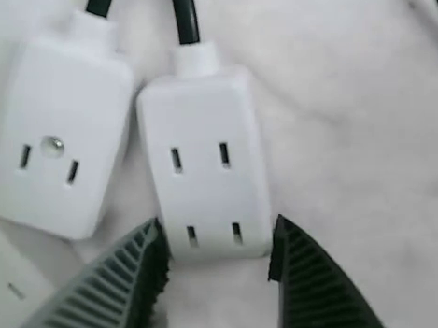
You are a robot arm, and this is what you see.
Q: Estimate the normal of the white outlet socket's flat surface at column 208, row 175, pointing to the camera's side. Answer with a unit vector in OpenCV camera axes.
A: x=-0.01, y=0.39, z=-0.92
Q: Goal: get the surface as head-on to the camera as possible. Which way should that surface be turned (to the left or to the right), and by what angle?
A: Turn it to the right by 2°.
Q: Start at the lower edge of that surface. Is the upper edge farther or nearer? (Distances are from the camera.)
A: Nearer.
